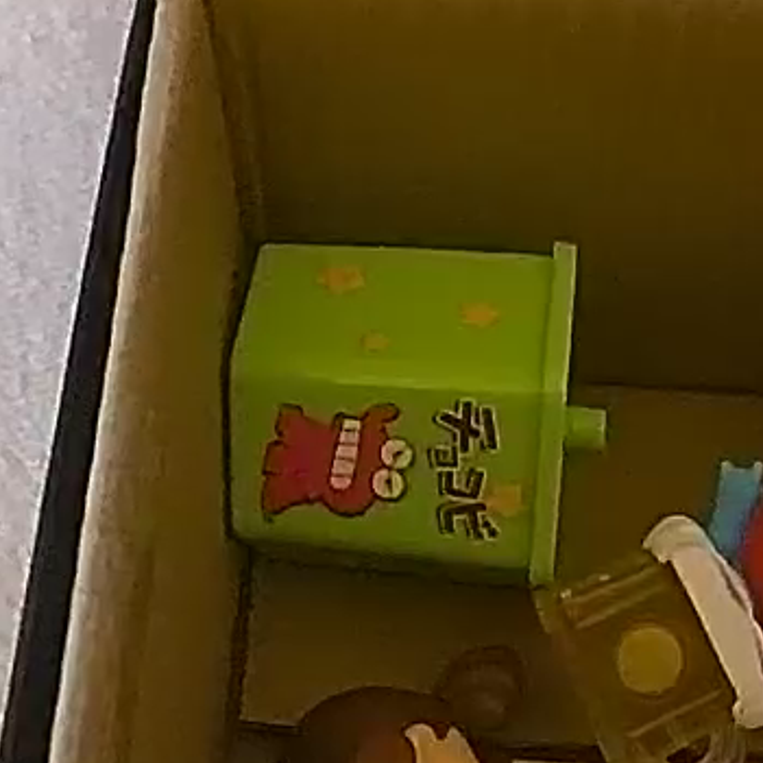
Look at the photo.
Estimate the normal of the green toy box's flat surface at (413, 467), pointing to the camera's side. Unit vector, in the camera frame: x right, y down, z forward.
[-0.14, 0.16, -0.98]
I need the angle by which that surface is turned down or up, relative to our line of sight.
12° down
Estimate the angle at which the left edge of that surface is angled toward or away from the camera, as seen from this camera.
7° away from the camera
